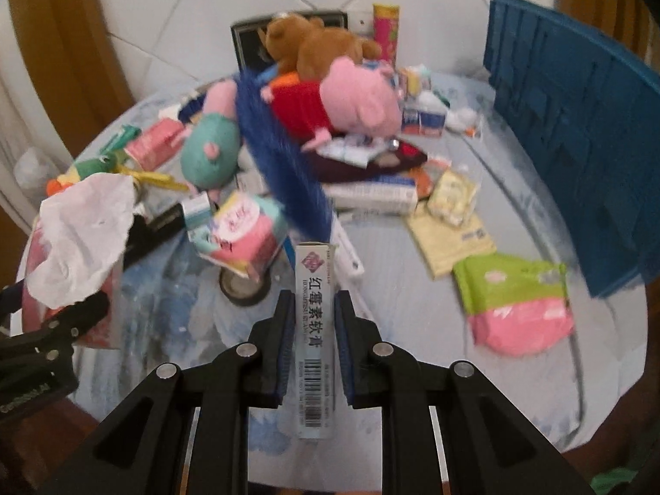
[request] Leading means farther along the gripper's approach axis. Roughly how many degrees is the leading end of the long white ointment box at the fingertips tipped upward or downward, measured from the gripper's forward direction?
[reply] 59° upward.
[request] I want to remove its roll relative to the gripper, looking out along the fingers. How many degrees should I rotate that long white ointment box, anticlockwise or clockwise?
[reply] 0°.
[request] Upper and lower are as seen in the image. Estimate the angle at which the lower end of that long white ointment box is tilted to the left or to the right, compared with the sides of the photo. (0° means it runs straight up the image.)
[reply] 0°.
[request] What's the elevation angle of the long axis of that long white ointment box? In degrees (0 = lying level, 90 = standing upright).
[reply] 20°.
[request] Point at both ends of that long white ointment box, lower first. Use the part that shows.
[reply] (x=315, y=439) and (x=315, y=242)
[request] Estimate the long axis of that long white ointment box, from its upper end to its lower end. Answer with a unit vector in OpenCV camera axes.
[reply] [0.01, 0.98, -0.21]
